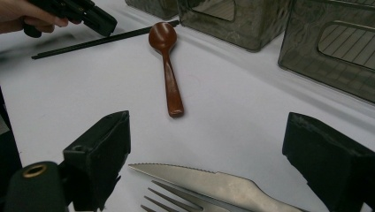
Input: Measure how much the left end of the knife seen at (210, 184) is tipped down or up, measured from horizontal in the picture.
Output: up by 15 degrees
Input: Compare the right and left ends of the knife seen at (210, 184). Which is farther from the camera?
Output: left
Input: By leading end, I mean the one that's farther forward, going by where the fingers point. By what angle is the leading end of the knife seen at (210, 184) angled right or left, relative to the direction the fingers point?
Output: left by 70 degrees
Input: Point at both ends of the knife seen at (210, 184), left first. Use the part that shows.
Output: (130, 162) and (305, 210)
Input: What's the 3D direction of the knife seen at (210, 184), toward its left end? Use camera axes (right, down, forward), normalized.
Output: x=-0.94, y=-0.14, z=0.32
